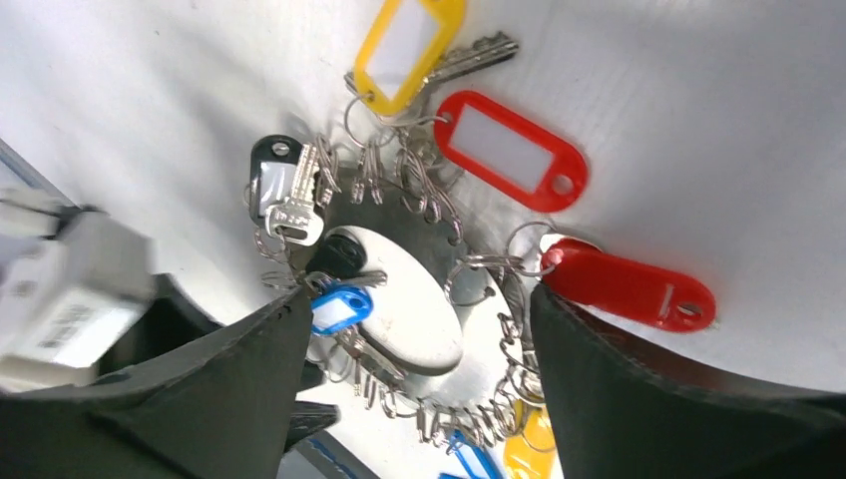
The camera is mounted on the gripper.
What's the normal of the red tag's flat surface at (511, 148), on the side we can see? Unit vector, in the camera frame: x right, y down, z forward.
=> (-0.55, 0.49, -0.68)
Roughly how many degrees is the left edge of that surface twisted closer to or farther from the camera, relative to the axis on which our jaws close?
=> farther by 33 degrees
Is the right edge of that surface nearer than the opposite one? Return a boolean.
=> true
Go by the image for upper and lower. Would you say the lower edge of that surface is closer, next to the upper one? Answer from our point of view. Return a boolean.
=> false
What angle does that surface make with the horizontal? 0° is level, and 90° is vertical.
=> 2 degrees
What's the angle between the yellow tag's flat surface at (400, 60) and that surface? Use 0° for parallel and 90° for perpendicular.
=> 1 degree
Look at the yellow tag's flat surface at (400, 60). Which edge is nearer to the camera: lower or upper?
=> upper
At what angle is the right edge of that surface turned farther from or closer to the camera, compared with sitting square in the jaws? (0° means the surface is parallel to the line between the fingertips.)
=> closer by 34 degrees
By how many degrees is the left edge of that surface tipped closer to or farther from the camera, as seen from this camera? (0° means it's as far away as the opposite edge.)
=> farther by 38 degrees
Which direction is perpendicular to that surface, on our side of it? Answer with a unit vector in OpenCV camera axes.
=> (-0.56, 0.48, -0.67)
